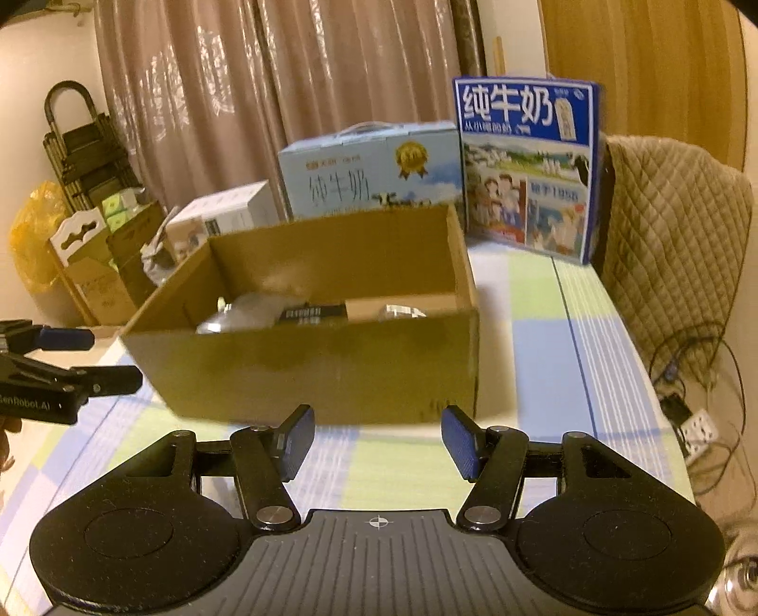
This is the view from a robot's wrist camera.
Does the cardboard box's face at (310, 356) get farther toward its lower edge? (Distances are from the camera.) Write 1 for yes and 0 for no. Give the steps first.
Normal (right, down, forward): [-0.08, 0.60, -0.79]
Result: 1
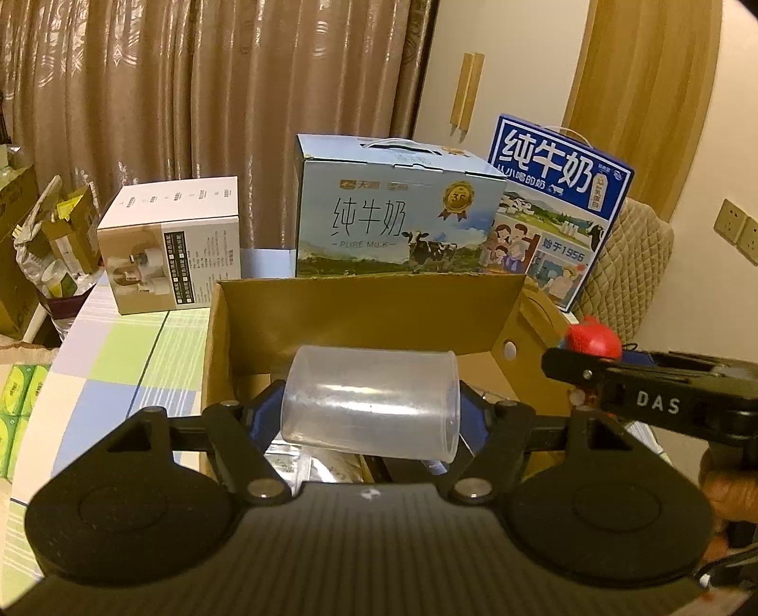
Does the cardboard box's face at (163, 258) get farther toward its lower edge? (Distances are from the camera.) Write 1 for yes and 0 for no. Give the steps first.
Normal (right, down, forward): [0.35, 0.65, -0.68]
Result: 1
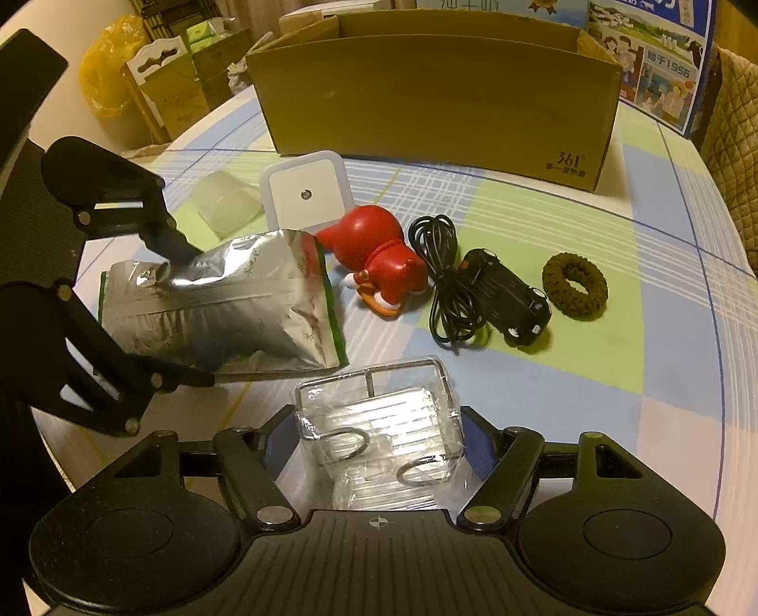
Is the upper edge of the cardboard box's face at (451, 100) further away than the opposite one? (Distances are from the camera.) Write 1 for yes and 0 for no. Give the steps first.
Normal (right, down, forward): [-0.32, 0.80, -0.51]
Result: 0
